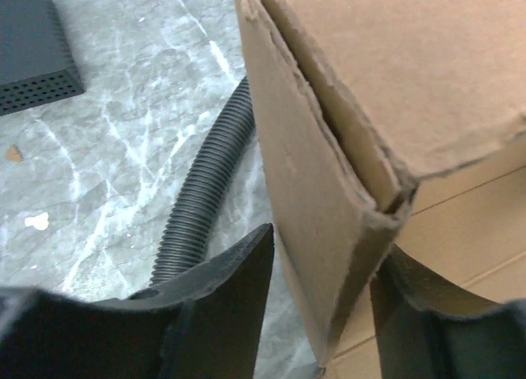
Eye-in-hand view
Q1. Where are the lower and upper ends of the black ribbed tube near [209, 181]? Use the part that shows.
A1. [163, 288] and [253, 81]

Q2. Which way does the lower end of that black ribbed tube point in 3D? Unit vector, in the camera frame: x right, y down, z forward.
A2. x=-0.32, y=0.89, z=-0.33

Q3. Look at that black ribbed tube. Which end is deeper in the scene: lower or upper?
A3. upper

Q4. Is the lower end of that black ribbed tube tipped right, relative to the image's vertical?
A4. nope

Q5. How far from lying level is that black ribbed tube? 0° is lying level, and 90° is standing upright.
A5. 0°

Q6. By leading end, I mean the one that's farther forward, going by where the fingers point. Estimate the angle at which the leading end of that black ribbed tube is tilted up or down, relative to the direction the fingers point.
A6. 16° up

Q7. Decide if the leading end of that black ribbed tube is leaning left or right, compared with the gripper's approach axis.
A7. right

